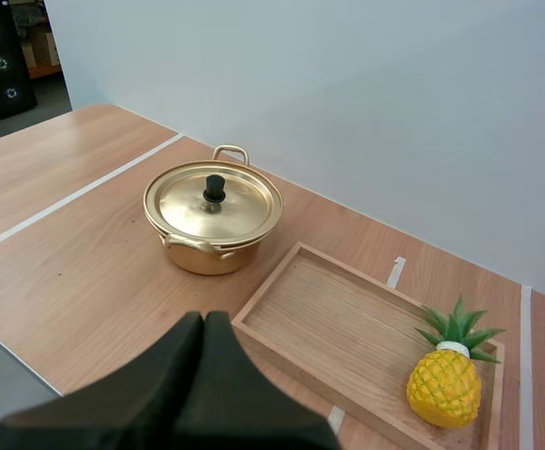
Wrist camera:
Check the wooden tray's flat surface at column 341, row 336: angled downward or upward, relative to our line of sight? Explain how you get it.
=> Normal (right, down, forward): (0.16, -0.74, -0.65)
Result: Up.
